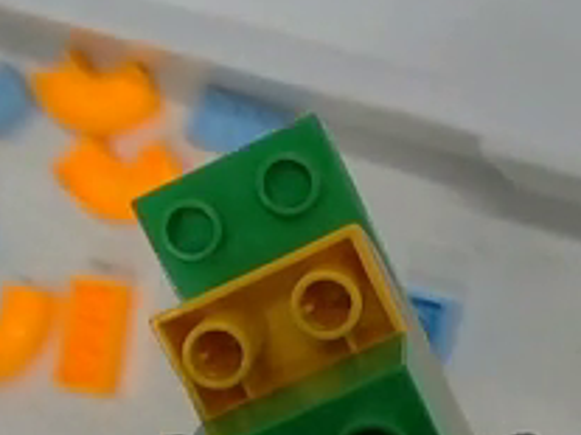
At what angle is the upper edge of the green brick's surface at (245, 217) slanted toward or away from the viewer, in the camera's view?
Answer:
Away by 9 deg
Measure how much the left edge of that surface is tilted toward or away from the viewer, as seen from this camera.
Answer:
Away by 10 deg
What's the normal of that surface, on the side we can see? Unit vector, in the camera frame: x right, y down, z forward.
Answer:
x=-0.14, y=-0.16, z=-0.98
